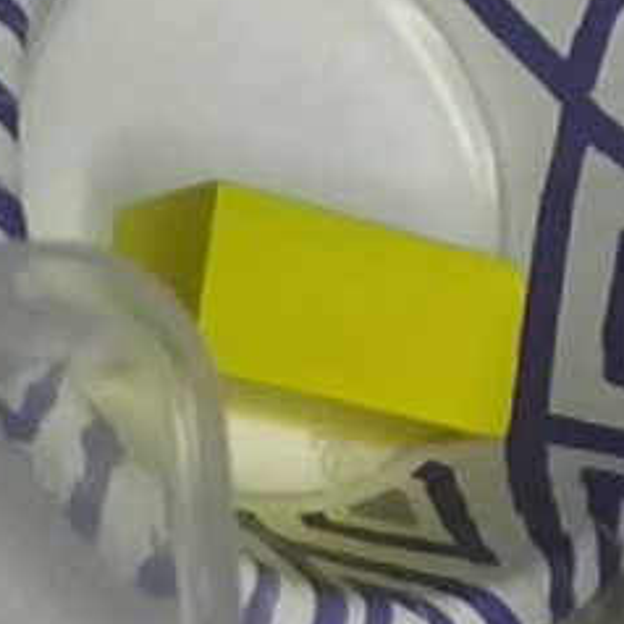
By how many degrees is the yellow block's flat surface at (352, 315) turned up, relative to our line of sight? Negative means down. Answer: 1
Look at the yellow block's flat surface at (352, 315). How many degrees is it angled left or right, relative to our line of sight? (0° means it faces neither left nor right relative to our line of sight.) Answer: Right by 35 degrees
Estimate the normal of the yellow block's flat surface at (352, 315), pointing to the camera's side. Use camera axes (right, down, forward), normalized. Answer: x=0.56, y=-0.02, z=-0.83
